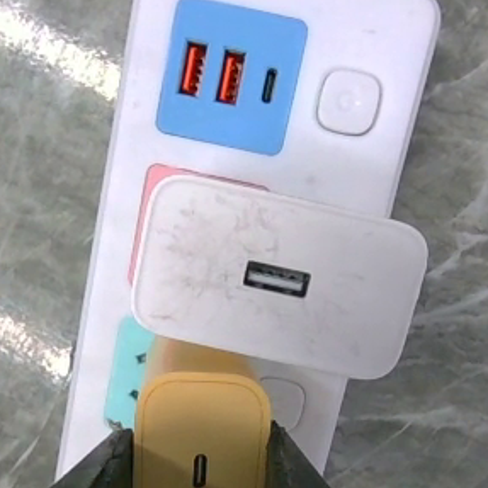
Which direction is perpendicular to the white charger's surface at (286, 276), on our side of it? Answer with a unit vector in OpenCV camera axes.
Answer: x=-0.01, y=0.08, z=-1.00
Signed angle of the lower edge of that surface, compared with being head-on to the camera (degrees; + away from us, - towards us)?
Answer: 7
